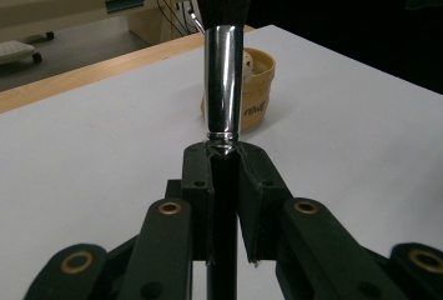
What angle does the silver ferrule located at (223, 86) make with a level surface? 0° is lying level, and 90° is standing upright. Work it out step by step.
Ends: lower (222, 143); upper (224, 25)
Axis, upper to lower (right, down, forward): [-0.01, 0.99, 0.14]
Up: [0.08, -0.70, -0.71]
Result: 53°
